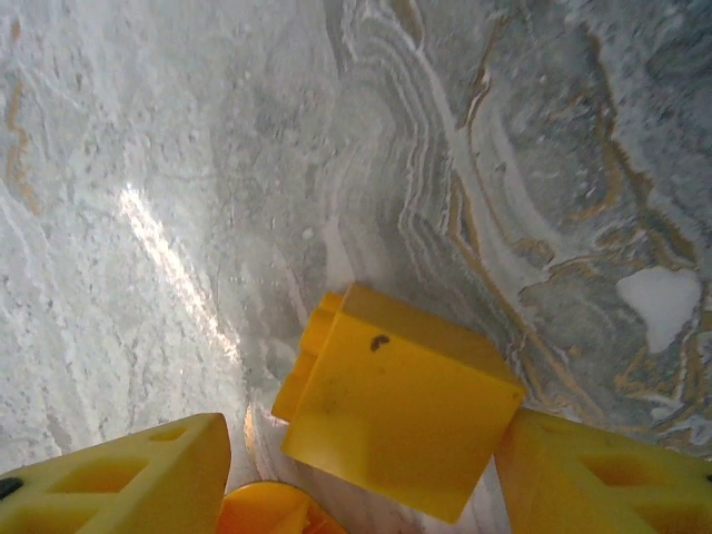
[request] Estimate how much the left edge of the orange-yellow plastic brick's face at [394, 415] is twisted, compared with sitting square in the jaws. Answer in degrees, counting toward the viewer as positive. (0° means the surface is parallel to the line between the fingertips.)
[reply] -4
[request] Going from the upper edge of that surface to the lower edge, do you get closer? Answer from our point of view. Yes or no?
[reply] no
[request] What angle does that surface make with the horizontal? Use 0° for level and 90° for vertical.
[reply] 1°
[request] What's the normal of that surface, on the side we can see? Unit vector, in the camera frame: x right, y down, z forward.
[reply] x=-0.08, y=0.18, z=-0.98
